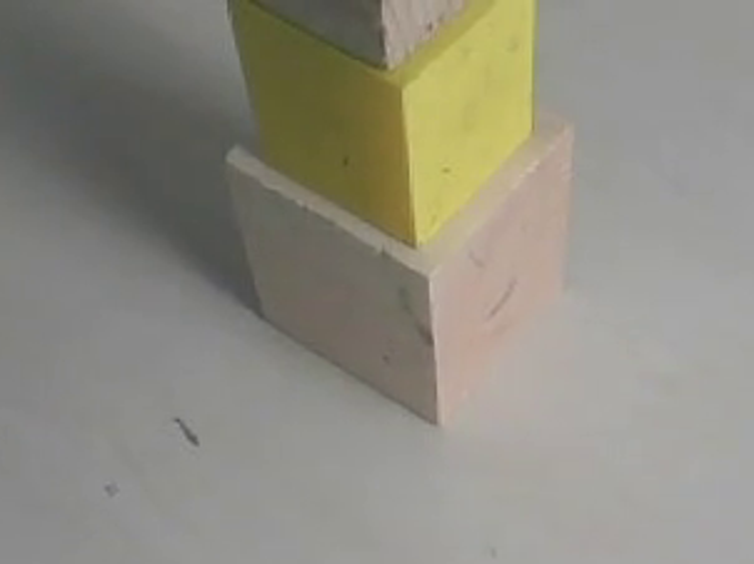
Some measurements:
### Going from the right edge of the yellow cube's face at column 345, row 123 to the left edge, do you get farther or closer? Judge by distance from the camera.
farther

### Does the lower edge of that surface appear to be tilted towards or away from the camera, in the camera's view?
away from the camera

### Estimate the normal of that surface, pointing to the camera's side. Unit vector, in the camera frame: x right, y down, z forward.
(-0.61, 0.63, -0.48)

